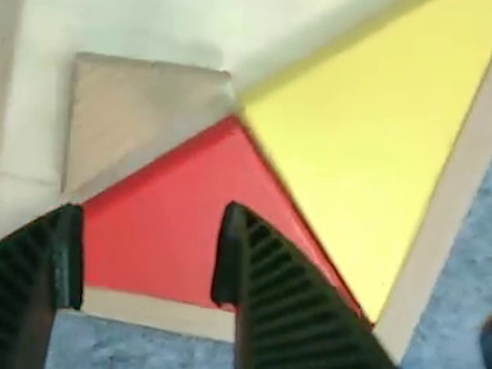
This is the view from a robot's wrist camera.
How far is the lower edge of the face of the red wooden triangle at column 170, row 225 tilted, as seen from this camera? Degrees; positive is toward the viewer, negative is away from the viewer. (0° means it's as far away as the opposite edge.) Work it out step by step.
Normal (right, down, forward): [0.15, 0.43, -0.89]
Result: -29
